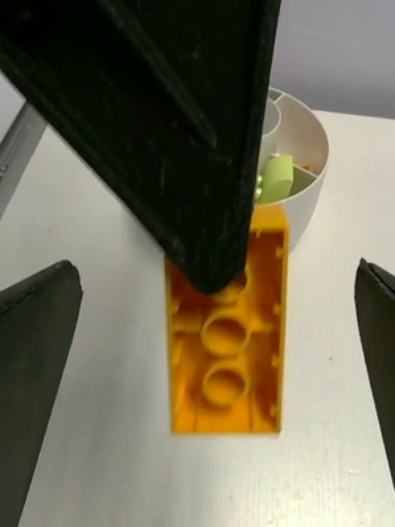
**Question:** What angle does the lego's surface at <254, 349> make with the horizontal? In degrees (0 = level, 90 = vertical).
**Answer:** 51°

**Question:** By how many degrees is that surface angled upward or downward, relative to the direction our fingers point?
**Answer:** 39° upward

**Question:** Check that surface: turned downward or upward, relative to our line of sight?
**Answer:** downward

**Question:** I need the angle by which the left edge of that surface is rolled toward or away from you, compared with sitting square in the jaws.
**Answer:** 1° away from me

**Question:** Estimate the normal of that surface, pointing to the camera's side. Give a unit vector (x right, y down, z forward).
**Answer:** [-0.10, 0.29, -0.95]

